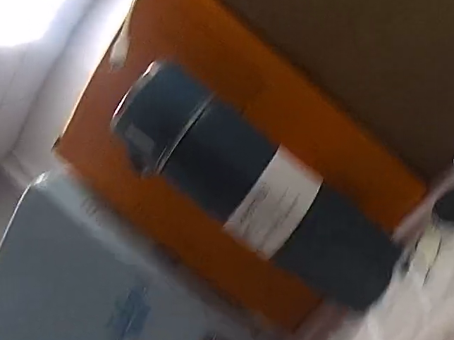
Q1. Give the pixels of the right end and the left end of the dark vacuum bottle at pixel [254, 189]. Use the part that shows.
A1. [387, 285] and [128, 90]

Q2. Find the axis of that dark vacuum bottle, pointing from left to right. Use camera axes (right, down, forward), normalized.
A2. (0.81, 0.59, 0.01)

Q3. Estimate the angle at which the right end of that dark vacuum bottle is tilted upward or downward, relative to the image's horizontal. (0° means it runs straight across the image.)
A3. 37° down

